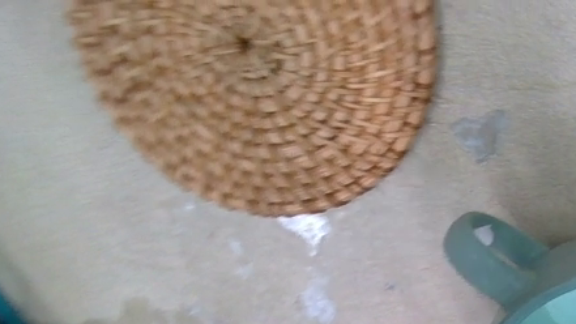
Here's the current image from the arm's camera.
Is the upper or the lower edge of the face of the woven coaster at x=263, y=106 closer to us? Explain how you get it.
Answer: Normal (right, down, forward): x=-0.26, y=0.36, z=-0.90
Result: Upper
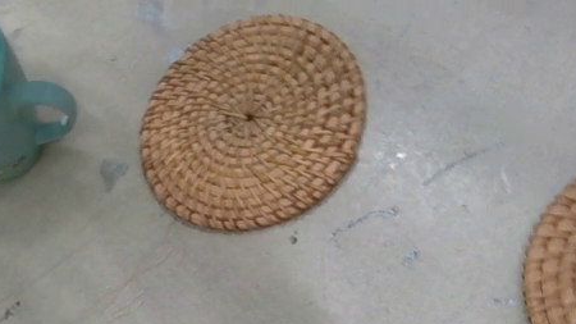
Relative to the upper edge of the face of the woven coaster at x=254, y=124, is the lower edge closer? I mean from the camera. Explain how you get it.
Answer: Normal (right, down, forward): x=-0.23, y=-0.45, z=-0.86
Result: Yes
